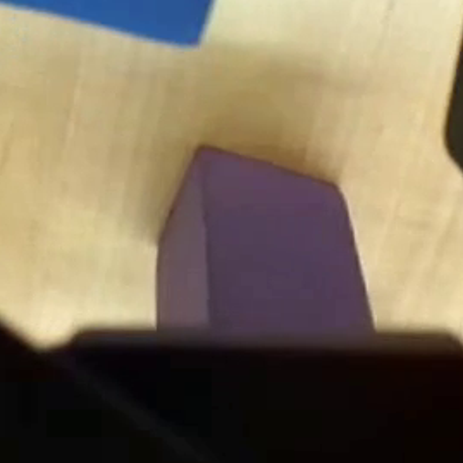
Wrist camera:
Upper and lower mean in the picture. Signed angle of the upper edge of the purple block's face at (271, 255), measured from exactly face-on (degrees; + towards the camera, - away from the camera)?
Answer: -53
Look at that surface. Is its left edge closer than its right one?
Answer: Yes.
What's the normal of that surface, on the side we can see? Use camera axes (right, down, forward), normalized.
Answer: [0.31, -0.76, -0.57]
